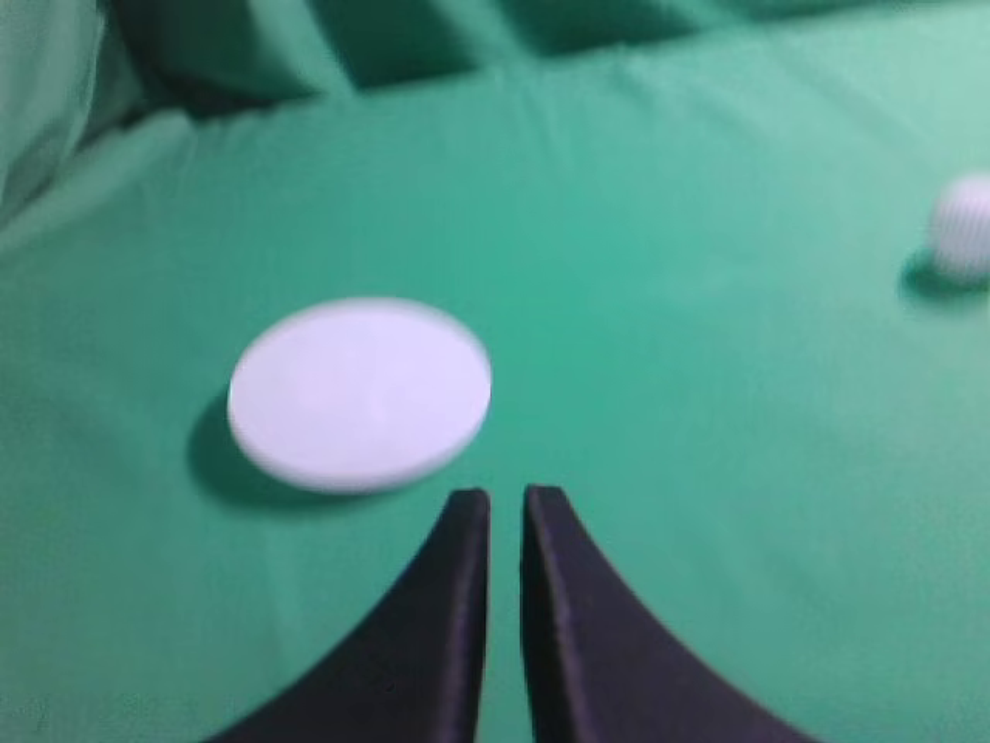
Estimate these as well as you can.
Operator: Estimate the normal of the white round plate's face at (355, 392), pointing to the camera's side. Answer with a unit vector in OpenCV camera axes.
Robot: x=0.02, y=-0.74, z=-0.67
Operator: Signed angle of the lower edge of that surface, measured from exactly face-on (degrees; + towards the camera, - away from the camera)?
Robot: 47
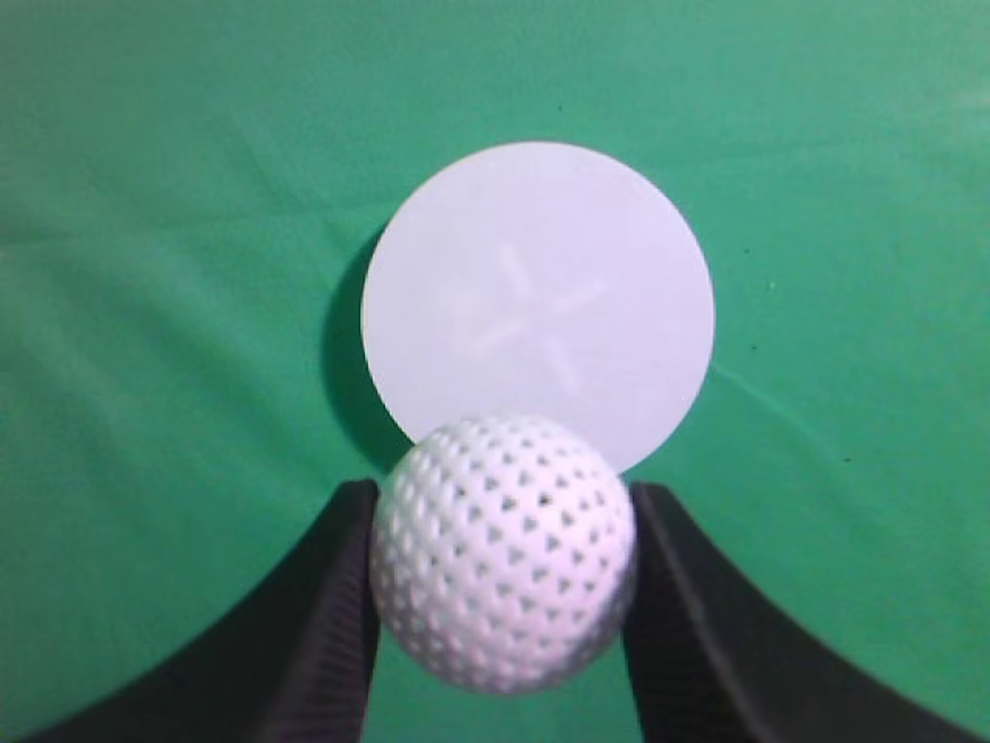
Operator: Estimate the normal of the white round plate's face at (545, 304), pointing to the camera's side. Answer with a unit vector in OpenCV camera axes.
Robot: x=-0.05, y=0.01, z=-1.00
